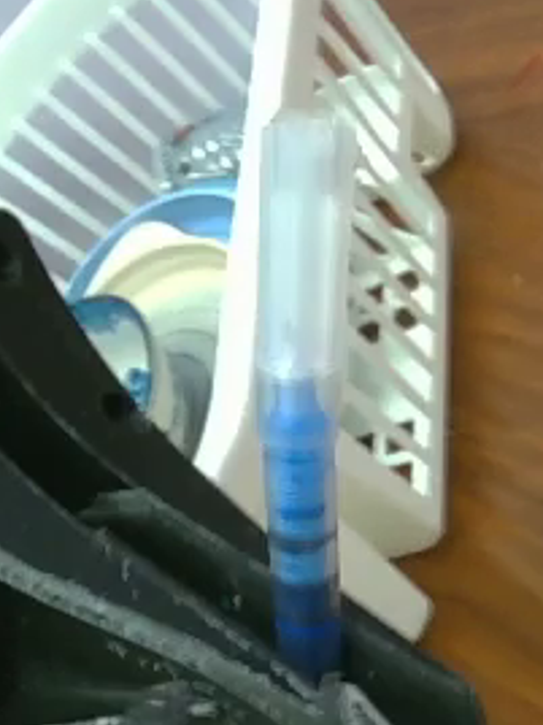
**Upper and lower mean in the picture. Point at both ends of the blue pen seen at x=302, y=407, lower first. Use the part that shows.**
x=304, y=683 and x=300, y=112

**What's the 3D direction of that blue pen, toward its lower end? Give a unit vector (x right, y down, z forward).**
(0.02, 0.93, 0.36)

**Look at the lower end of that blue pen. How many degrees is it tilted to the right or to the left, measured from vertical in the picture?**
0 deg.

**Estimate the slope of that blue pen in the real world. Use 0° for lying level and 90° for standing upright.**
41 deg.

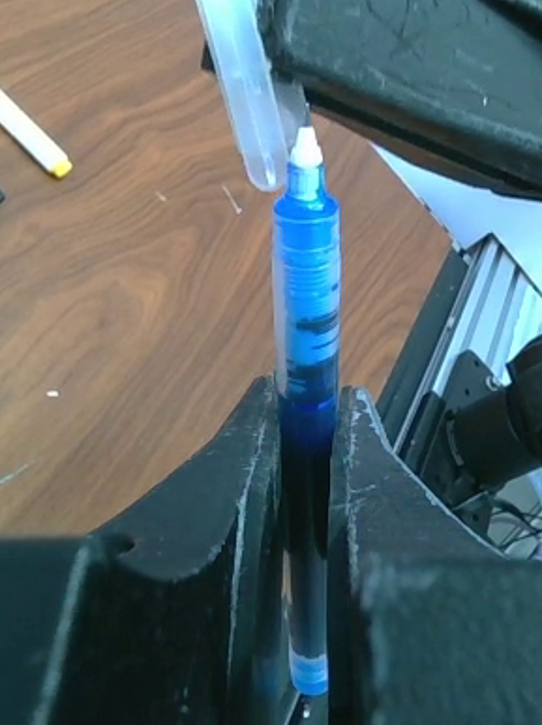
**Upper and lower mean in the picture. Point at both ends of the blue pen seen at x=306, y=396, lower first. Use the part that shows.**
x=306, y=696 and x=307, y=126

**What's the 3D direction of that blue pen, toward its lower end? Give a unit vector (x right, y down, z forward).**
(0.02, 0.89, 0.46)

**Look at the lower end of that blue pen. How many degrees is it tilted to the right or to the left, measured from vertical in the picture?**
0 deg.

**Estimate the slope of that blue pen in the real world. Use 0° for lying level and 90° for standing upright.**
42 deg.

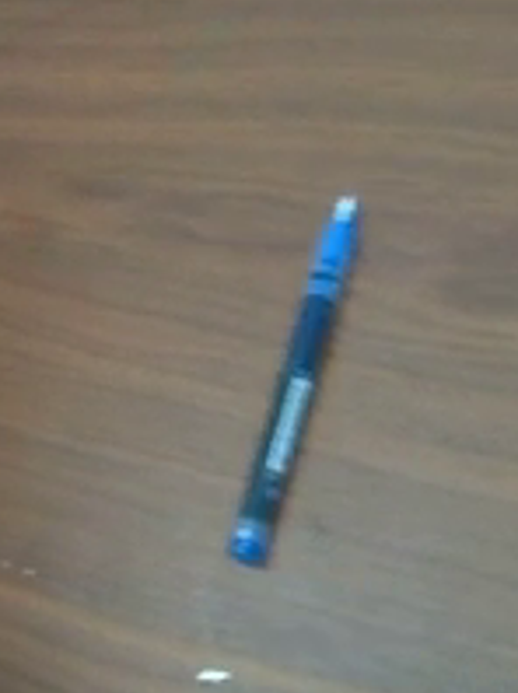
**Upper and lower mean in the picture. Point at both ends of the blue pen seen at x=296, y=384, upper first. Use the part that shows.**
x=350, y=197 and x=243, y=563

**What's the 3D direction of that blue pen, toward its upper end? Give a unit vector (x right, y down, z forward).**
(0.25, -0.90, 0.35)

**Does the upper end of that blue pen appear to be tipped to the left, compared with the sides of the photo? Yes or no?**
No.

